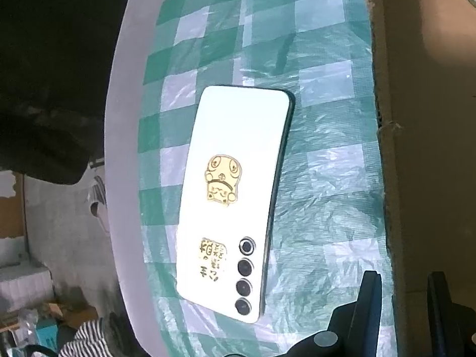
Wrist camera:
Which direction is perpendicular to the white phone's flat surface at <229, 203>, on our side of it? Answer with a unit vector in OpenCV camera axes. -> (-0.48, -0.03, -0.88)
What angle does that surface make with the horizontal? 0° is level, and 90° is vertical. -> 1 degree
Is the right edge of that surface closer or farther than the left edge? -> closer
